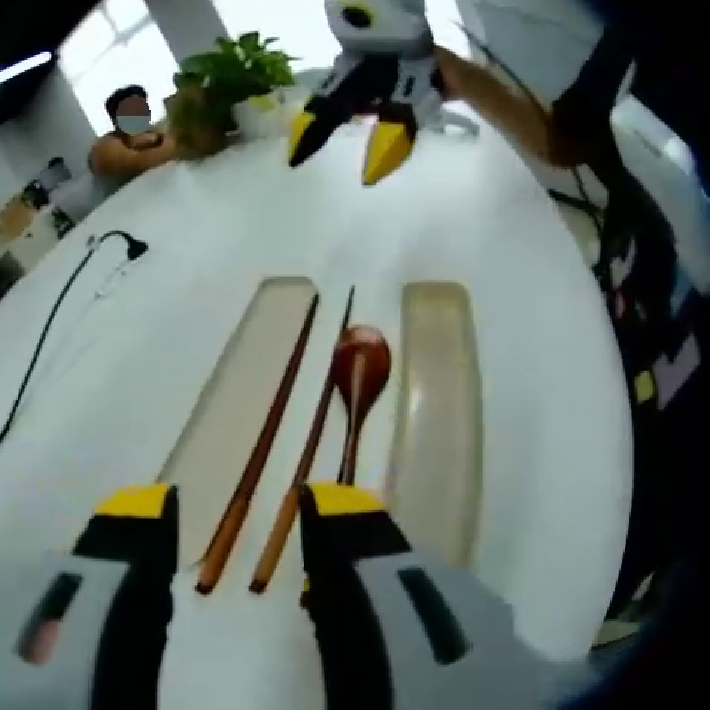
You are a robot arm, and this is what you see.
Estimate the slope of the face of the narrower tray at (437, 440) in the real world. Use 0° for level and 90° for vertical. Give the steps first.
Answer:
Normal (right, down, forward): [-0.09, -0.61, -0.79]
Up: [-0.07, -0.61, -0.79]
Result: 2 degrees.
